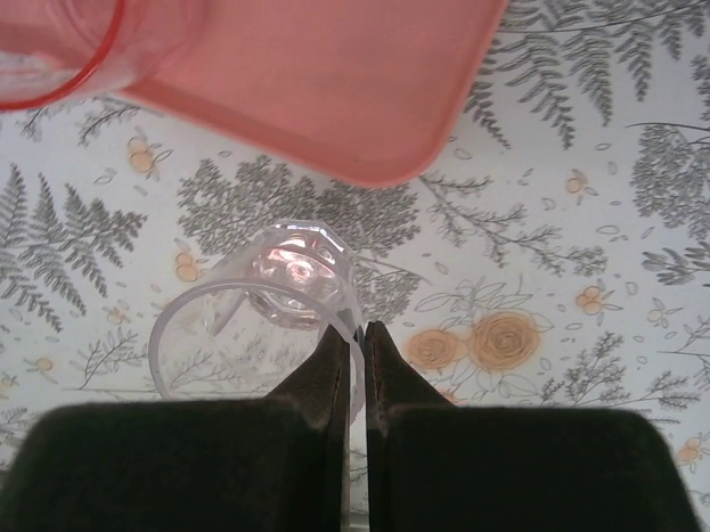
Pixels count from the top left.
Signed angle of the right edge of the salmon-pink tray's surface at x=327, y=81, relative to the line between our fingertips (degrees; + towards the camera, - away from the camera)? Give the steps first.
Normal (right, down, forward): (-0.03, 0.38, -0.92)
Line between the fingertips: (1.00, 0.00, -0.03)
Result: 0
